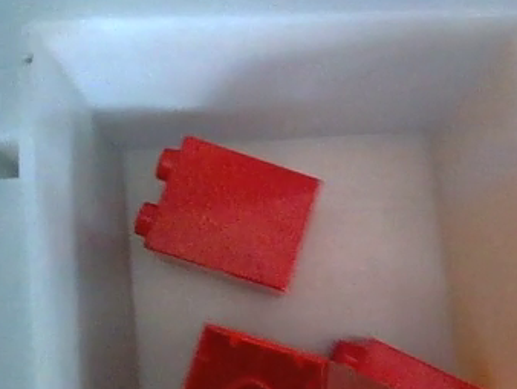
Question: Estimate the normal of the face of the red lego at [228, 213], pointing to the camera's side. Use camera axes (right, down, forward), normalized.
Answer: (-0.01, -0.22, -0.98)

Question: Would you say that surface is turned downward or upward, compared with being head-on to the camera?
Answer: upward

